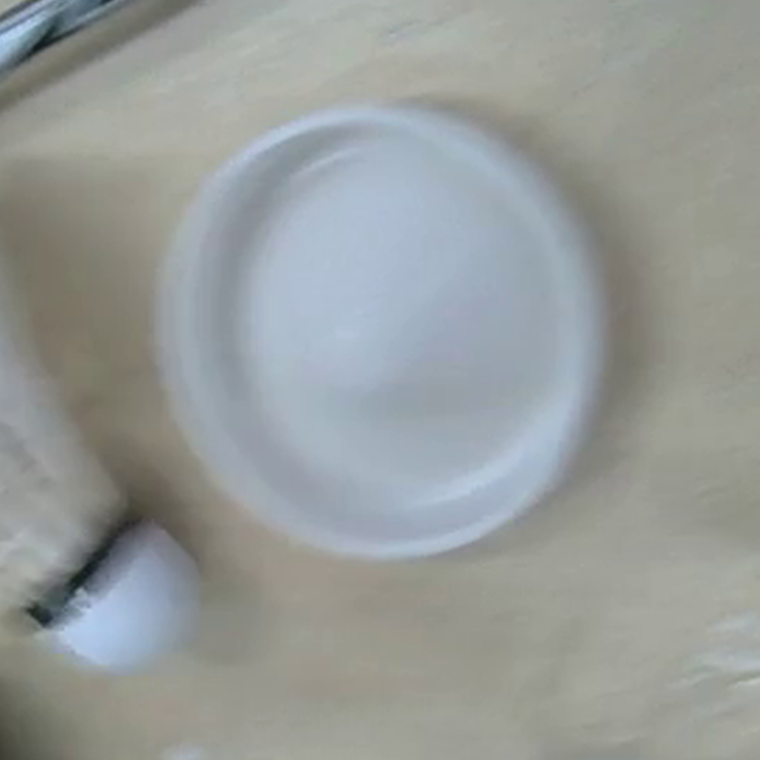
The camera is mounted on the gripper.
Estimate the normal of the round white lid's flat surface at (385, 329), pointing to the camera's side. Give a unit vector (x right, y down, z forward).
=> (-0.36, 0.26, -0.90)
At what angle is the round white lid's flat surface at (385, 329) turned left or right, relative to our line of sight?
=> 21° left
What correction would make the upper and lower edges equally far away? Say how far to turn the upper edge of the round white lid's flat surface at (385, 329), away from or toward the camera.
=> turn it 14° away from the camera
